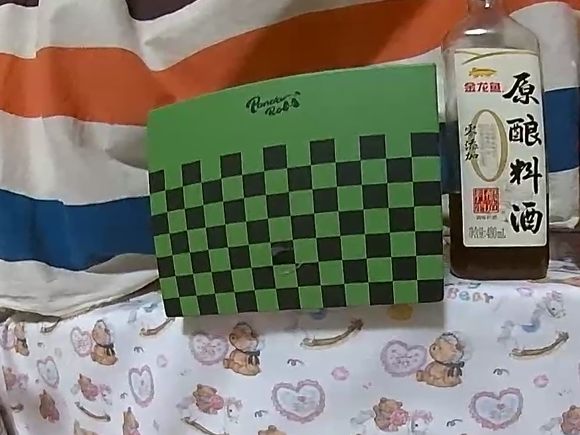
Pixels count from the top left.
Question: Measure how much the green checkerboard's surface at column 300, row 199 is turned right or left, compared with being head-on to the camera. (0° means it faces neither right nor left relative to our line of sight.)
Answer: 15 degrees left

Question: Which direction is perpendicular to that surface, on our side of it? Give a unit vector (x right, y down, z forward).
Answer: x=-0.28, y=0.07, z=-0.96

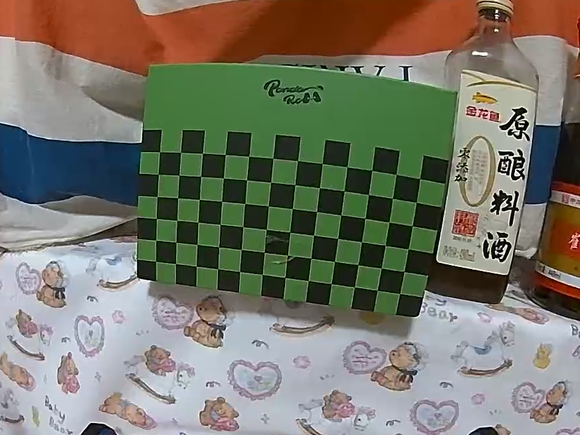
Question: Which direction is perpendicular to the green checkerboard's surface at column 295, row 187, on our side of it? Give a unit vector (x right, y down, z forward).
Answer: x=-0.11, y=0.15, z=-0.98

